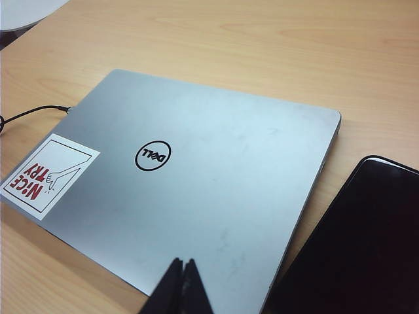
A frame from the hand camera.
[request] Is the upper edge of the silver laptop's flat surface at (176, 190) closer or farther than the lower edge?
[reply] Farther.
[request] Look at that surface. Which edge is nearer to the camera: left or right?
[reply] Right.
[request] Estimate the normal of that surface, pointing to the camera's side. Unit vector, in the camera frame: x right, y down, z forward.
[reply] x=-0.23, y=-0.59, z=-0.77
